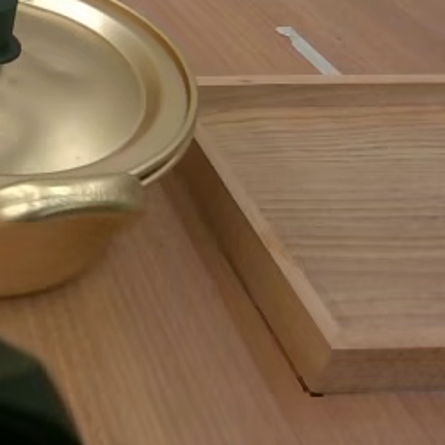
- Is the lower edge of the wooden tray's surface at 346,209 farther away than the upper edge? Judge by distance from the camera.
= No.
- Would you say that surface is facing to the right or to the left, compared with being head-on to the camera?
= Right.
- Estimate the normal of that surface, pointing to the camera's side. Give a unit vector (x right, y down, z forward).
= (0.28, -0.71, -0.65)
